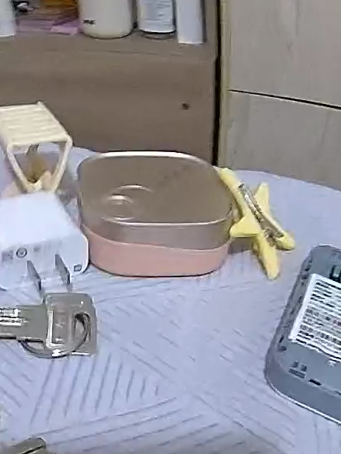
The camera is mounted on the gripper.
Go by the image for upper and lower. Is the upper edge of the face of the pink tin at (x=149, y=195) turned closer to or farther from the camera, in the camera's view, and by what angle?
57 deg farther
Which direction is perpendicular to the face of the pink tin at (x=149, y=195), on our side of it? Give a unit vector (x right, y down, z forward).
(0.09, -0.80, -0.59)
